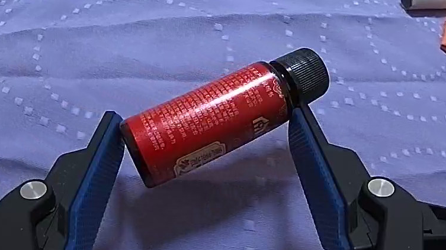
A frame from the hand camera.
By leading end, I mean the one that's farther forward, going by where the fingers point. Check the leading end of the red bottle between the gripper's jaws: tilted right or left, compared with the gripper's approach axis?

Right

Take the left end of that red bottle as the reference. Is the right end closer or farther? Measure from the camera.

Farther

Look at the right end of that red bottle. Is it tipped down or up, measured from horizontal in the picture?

Up

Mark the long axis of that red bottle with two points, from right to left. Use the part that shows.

323,62 and 133,161

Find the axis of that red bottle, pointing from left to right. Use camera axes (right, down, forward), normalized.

(0.85, -0.45, 0.26)

